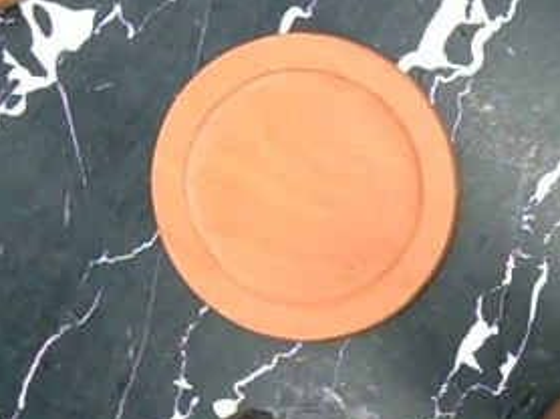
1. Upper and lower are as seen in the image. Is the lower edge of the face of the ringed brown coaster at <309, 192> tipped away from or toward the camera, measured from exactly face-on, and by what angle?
3° toward.
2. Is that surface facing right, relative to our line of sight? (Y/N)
N
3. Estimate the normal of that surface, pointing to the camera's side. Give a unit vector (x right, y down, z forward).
(-0.27, -0.04, -0.96)
